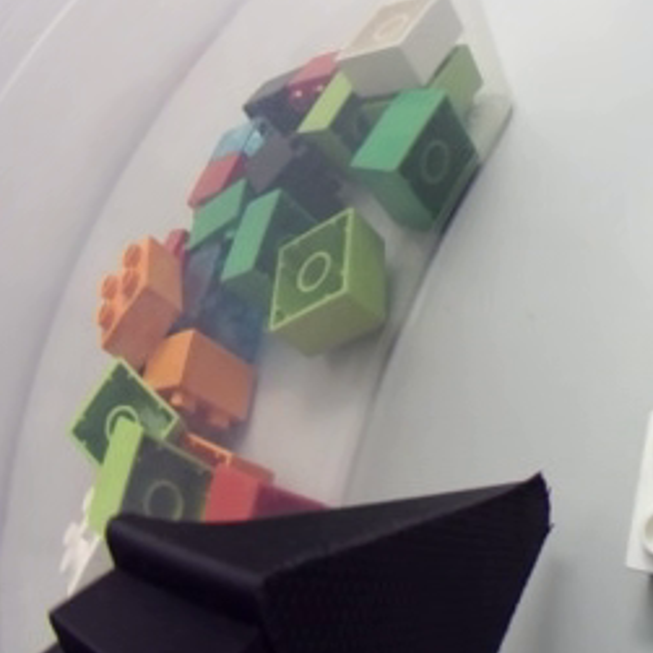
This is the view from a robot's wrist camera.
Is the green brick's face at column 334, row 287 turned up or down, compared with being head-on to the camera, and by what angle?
down by 12°
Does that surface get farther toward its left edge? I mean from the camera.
nope
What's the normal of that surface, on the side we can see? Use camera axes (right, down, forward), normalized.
x=0.67, y=0.18, z=-0.72
